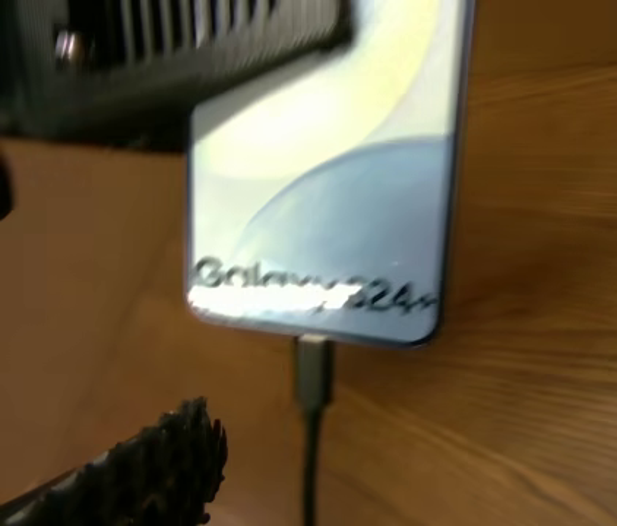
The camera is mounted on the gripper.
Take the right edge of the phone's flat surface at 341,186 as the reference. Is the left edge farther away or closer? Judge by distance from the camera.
farther away
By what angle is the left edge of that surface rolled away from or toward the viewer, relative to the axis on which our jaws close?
away from the viewer by 7°
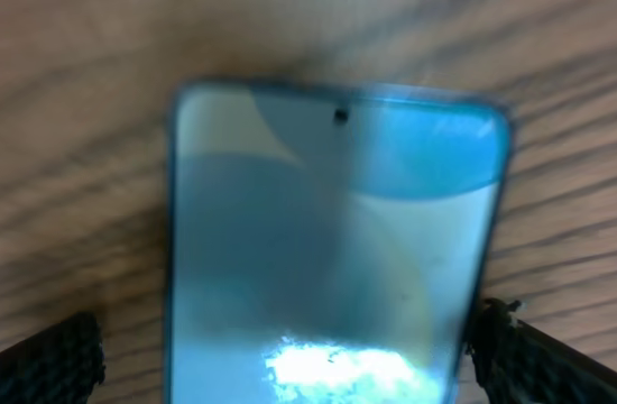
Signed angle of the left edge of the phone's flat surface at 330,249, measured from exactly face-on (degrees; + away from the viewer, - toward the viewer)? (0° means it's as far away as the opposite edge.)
-5
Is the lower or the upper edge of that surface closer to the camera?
the upper edge
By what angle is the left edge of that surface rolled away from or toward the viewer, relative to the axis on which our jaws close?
away from the viewer by 3°
